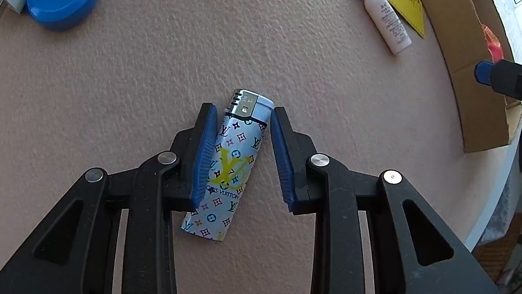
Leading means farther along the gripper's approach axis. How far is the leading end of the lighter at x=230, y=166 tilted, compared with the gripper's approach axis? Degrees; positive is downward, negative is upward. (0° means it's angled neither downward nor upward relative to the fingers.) -56
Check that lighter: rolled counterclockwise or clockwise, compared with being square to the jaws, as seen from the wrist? CW
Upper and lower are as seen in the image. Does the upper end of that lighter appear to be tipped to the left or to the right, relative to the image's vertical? right
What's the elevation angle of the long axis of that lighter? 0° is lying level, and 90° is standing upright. 8°
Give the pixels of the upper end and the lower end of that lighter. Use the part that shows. x=252, y=91 and x=207, y=239
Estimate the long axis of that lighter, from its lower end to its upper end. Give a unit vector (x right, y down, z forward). [0.27, -0.96, -0.05]
